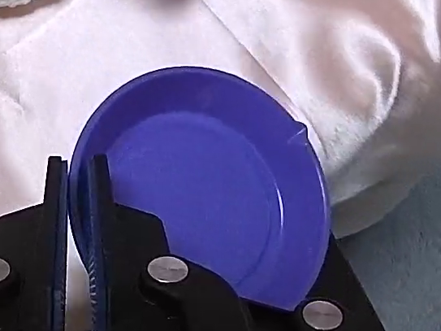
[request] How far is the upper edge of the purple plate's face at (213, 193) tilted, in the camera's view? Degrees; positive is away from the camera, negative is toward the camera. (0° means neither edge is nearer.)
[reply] 14
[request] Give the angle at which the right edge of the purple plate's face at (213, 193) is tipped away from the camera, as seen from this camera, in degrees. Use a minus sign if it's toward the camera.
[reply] 7
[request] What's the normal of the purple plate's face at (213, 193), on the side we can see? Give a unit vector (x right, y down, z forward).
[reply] [0.13, -0.30, -0.95]
